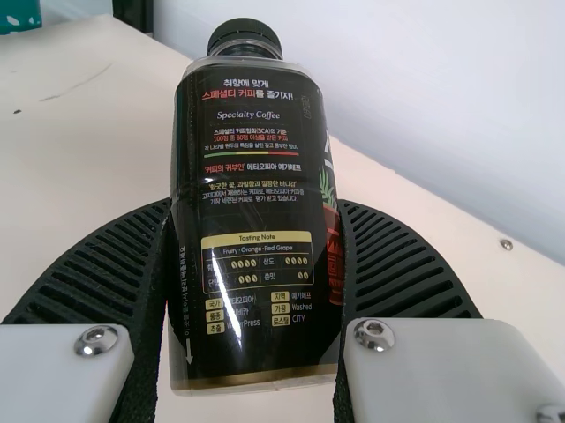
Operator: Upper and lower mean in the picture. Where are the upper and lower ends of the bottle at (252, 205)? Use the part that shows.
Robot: (242, 18) and (262, 389)
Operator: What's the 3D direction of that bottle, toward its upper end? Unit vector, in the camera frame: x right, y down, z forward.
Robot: (-0.08, -0.96, 0.29)
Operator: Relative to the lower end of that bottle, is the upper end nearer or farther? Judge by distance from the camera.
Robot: farther
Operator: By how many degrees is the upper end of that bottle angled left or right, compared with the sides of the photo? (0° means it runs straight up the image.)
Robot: 3 deg left
